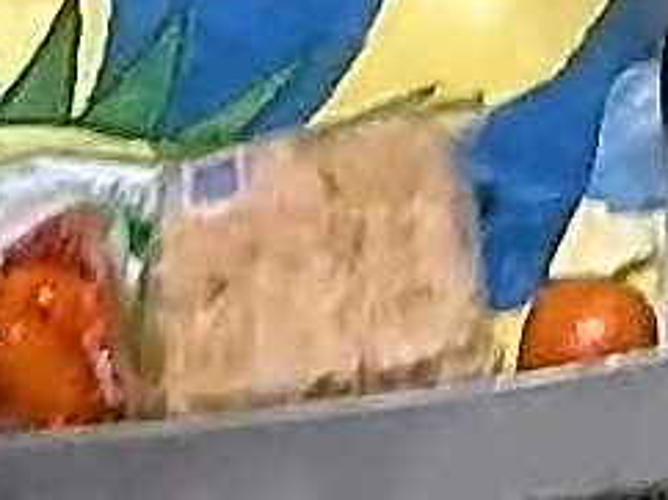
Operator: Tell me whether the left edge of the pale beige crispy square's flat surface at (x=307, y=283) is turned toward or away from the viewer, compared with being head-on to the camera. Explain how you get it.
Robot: Normal (right, down, forward): (-0.25, -0.75, -0.61)
Result: away from the viewer
